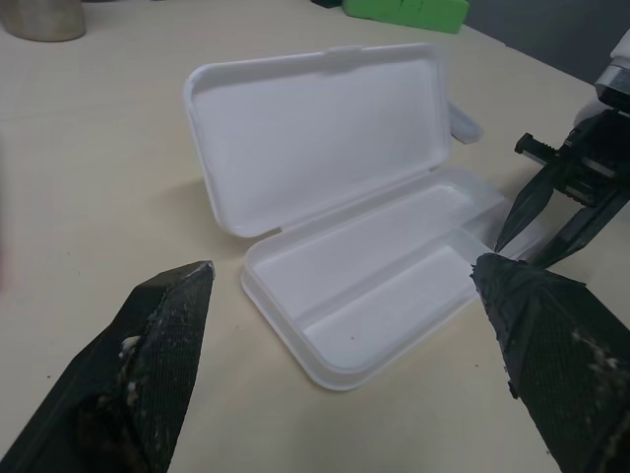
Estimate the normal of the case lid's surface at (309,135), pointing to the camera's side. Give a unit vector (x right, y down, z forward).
x=0.61, y=0.15, z=-0.78
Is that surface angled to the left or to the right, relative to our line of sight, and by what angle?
37° right
